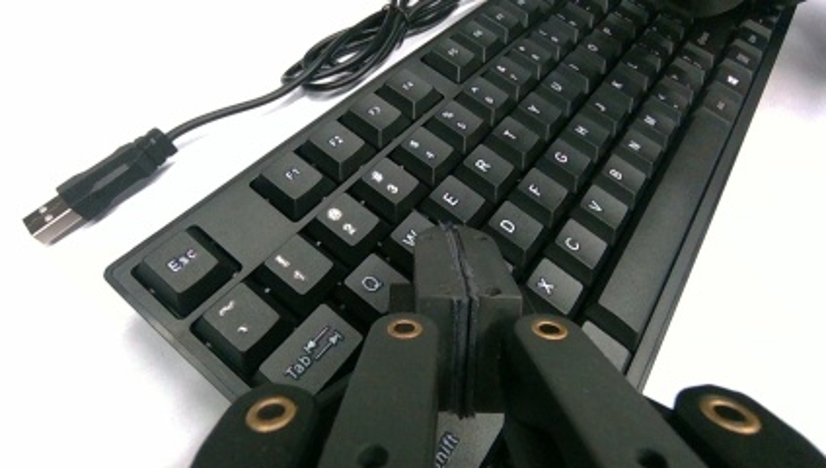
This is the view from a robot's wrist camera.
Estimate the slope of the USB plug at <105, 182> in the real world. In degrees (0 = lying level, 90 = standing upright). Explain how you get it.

Ends: right <168, 137>; left <31, 234>
Axis, left to right (right, down, forward): x=0.62, y=-0.68, z=0.39
Up: x=0.14, y=-0.52, z=-0.84
Result: 7 degrees.

